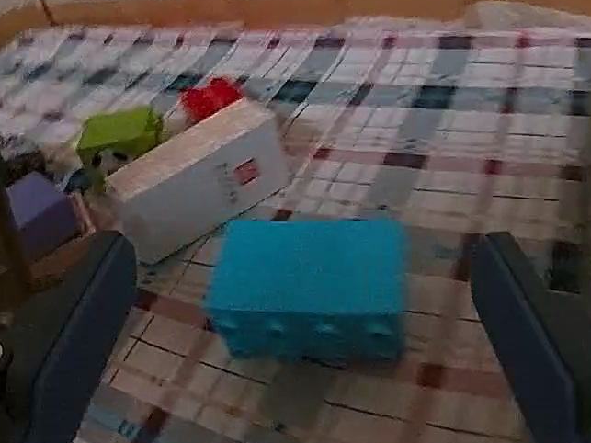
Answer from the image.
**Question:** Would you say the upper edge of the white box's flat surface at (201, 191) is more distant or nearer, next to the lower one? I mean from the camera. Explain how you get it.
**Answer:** Normal (right, down, forward): (0.60, 0.48, -0.64)
Result: nearer

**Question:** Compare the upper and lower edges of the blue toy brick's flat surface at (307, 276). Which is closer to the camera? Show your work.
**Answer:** Normal (right, down, forward): (-0.17, -0.65, -0.74)
Result: lower

